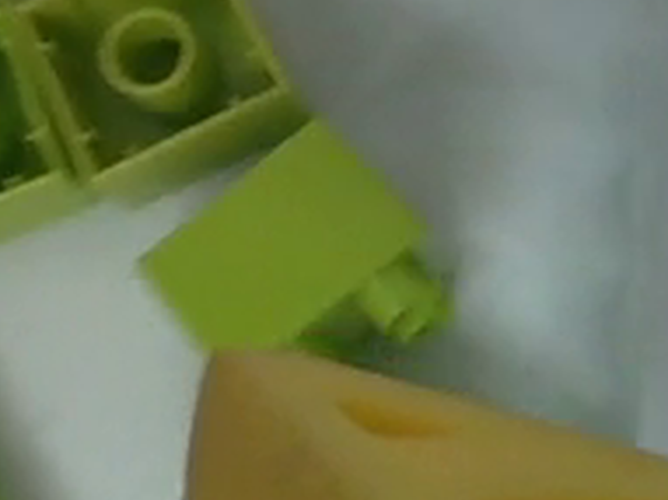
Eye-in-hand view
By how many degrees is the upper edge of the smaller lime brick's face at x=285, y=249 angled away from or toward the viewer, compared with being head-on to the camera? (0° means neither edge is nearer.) away from the viewer by 13 degrees
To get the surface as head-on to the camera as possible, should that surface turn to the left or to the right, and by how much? turn it to the right by 11 degrees
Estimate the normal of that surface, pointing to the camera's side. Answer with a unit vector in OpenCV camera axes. x=-0.17, y=-0.22, z=-0.96
